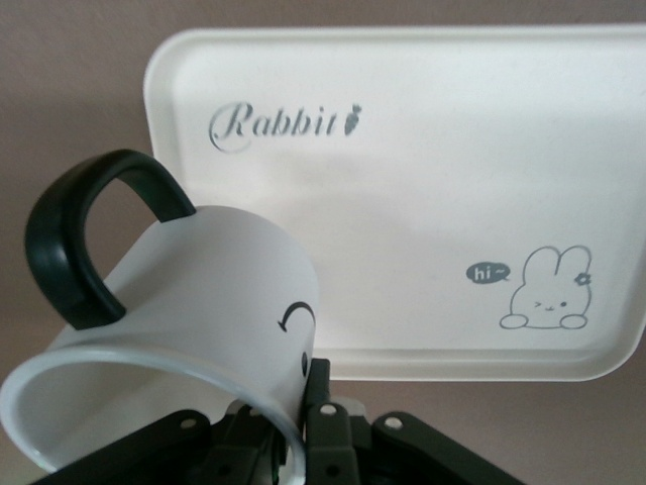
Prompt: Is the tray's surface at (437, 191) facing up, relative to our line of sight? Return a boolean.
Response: False

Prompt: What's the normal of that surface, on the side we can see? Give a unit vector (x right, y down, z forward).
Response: x=-0.04, y=0.38, z=-0.92

